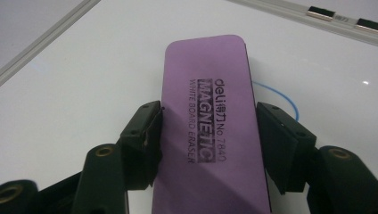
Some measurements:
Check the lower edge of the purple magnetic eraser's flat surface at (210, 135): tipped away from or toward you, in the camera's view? Toward
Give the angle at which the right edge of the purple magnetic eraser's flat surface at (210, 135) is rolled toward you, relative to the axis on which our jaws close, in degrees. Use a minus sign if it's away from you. 10
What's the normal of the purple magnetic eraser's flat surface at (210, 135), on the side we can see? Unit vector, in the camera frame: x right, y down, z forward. x=-0.16, y=-0.40, z=-0.90
